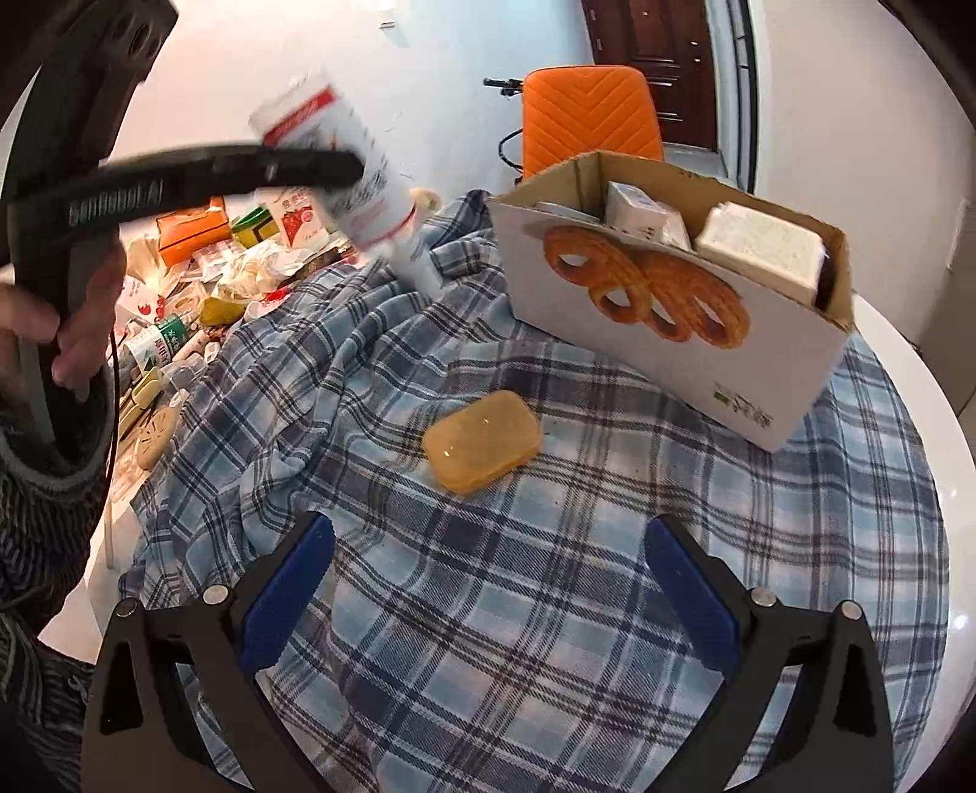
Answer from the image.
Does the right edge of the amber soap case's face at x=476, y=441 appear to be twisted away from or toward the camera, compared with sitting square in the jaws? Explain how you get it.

Normal (right, down, forward): (-0.18, -0.56, -0.81)
Line between the fingertips: (1.00, 0.00, 0.01)
Result: toward the camera

